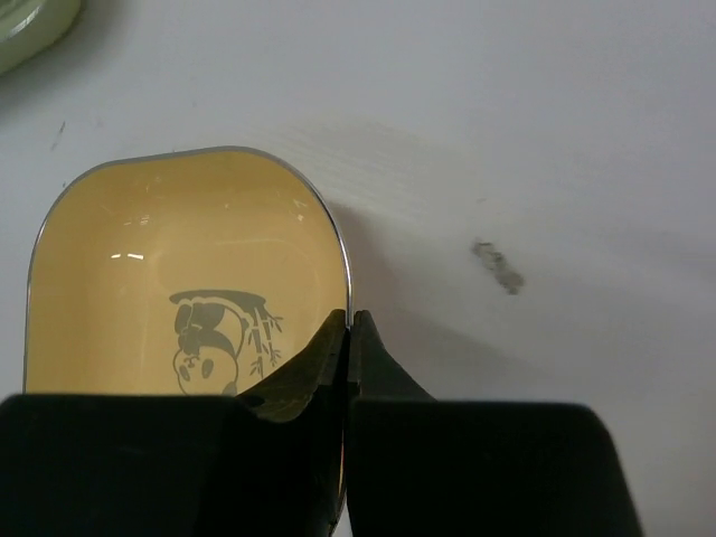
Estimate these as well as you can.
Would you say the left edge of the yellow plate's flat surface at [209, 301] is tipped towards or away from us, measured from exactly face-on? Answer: away from us
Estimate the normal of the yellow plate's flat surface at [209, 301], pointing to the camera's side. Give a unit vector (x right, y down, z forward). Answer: x=-0.22, y=-0.04, z=-0.98
